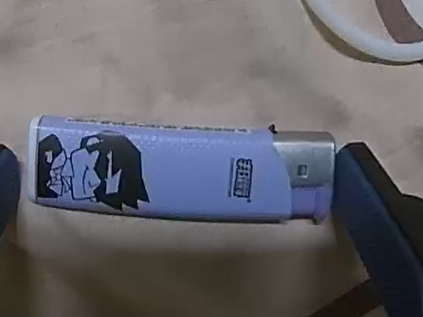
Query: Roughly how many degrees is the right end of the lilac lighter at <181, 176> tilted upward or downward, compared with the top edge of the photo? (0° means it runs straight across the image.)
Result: 3 deg downward
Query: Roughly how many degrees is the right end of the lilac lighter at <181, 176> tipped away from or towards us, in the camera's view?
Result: 4 deg away from us
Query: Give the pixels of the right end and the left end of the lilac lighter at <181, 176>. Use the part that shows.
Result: <337, 179> and <25, 162>
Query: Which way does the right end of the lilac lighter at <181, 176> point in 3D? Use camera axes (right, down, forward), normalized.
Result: x=0.99, y=0.05, z=0.12
